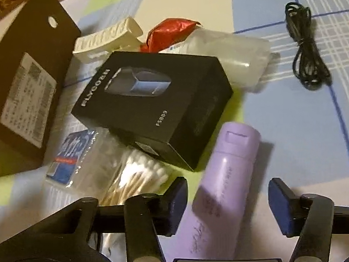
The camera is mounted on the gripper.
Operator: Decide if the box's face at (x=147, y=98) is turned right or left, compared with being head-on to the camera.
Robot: left
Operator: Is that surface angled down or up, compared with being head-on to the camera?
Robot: up
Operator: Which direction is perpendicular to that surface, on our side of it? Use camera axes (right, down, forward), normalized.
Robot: x=-0.42, y=-0.49, z=-0.76
